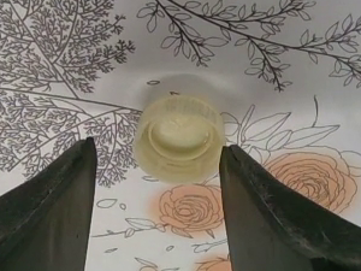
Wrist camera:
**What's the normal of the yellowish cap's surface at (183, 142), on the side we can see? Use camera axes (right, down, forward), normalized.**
[-0.11, 0.38, -0.92]

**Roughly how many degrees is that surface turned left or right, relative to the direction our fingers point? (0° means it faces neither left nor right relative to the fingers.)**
10 degrees left.

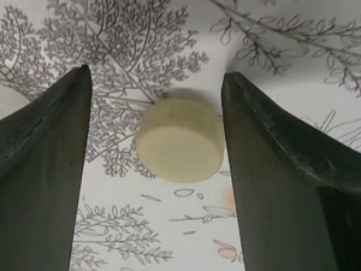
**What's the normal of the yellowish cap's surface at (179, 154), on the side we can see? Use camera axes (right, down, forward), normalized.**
[-0.21, 0.71, -0.67]

